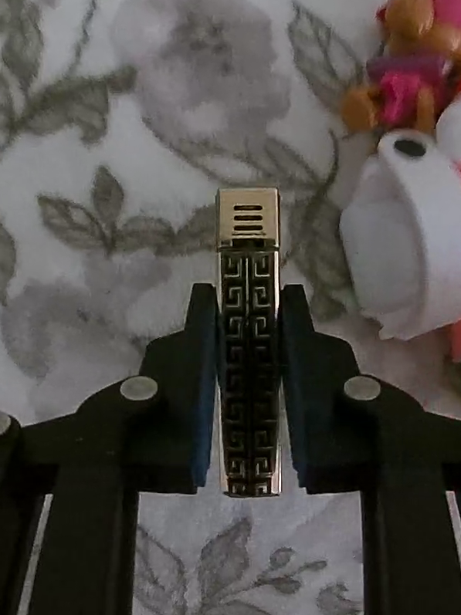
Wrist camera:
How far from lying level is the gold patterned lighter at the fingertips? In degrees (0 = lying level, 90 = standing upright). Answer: 1°
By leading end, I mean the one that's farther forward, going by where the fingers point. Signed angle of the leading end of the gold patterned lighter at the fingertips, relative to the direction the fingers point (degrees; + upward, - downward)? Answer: 60
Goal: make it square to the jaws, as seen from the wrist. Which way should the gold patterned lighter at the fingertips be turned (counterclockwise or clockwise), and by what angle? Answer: turn it CW by 2°
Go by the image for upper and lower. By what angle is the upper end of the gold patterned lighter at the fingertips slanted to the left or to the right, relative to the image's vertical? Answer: left by 2°
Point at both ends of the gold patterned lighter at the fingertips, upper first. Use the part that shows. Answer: (244, 188) and (254, 496)
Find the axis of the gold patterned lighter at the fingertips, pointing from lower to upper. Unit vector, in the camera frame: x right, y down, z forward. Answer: [-0.03, -1.00, -0.01]
